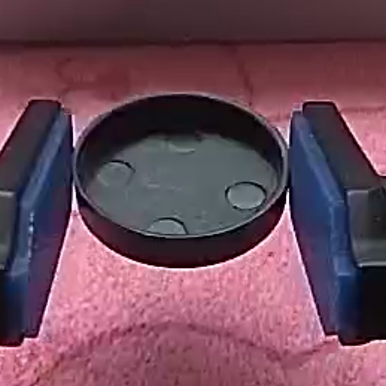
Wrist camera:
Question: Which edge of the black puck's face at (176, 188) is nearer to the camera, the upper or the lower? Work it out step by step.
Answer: Normal (right, down, forward): [0.01, -0.66, -0.75]
Result: The lower edge.

